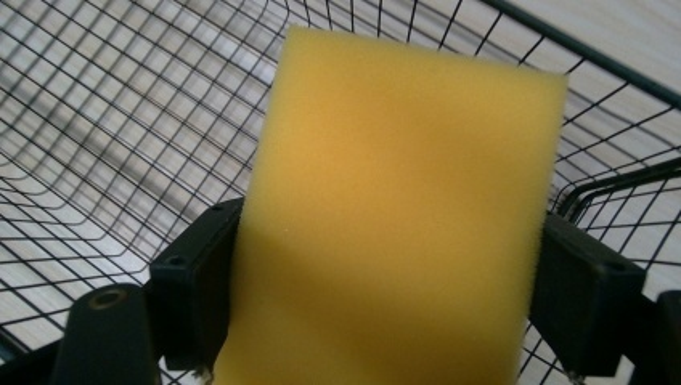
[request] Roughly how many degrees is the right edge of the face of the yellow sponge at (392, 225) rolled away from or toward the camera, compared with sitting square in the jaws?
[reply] 4° toward the camera.
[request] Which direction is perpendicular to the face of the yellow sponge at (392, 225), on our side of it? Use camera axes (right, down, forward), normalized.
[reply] [-0.06, -0.02, -1.00]
